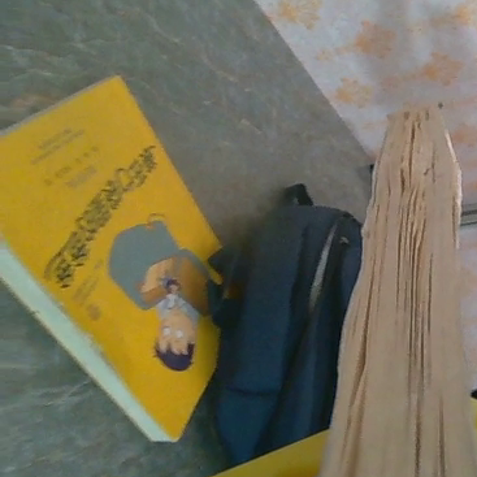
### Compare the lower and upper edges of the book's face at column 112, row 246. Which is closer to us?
Lower

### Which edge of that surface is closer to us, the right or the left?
Left

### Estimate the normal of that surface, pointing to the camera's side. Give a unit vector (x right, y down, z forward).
[0.82, -0.15, -0.55]

